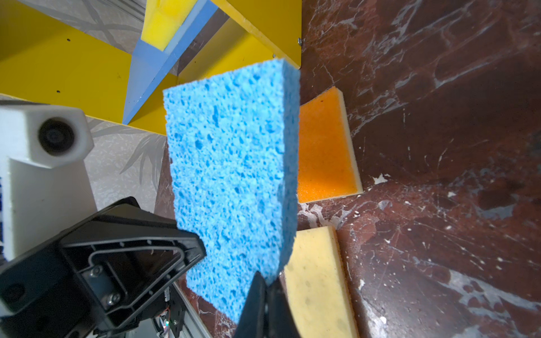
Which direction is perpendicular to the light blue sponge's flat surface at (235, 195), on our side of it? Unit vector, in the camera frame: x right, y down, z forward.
(-0.53, 0.14, -0.84)
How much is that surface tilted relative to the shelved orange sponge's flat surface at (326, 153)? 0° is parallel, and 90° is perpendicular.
19 deg.
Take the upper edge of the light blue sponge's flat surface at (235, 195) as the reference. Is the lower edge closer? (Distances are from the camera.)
No.
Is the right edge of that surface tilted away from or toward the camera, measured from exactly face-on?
Toward.
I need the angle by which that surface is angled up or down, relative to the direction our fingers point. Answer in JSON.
{"direction": "up", "degrees": 16}
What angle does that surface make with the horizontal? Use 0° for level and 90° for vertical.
20 deg.
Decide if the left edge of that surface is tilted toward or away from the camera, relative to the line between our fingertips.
Away.
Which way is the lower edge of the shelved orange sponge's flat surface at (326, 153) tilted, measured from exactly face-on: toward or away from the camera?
Toward.
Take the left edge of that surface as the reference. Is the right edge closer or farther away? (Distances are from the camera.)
Closer.
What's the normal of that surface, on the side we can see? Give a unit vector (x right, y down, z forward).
(-0.68, -0.13, -0.72)
